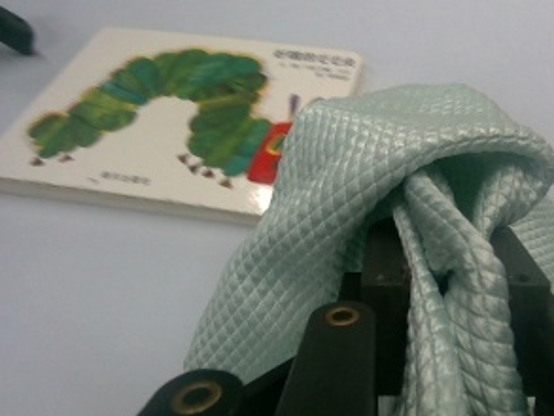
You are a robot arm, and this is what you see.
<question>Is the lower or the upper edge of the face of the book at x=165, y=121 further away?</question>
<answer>upper</answer>
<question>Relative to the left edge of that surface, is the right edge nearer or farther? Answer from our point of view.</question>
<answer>nearer</answer>
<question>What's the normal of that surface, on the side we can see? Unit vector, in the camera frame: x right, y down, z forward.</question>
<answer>[-0.23, -0.55, -0.80]</answer>
